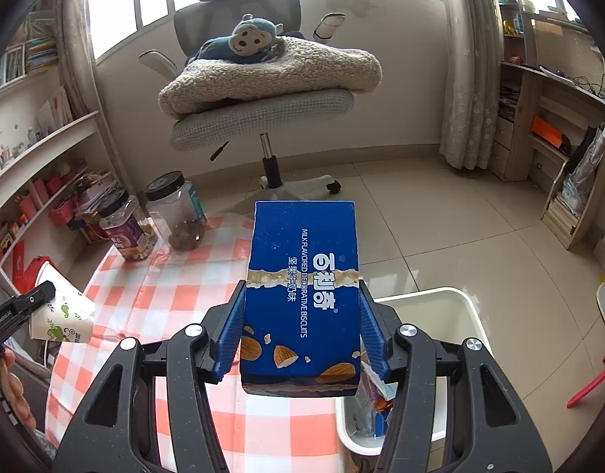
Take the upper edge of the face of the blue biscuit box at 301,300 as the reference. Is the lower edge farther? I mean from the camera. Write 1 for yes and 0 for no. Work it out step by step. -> Normal (right, down, forward): (-0.03, -0.43, -0.90)
Result: 0
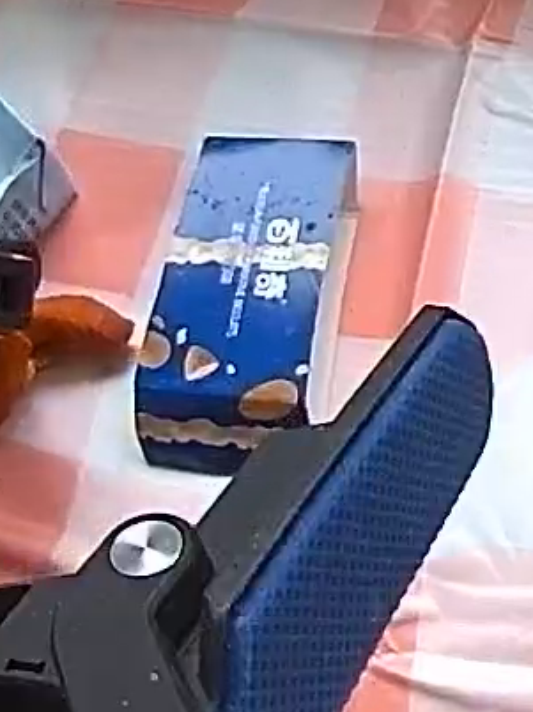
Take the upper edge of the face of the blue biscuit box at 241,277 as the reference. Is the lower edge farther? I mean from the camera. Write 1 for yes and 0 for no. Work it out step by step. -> Normal (right, down, forward): (-0.30, -0.47, -0.83)
Result: 0
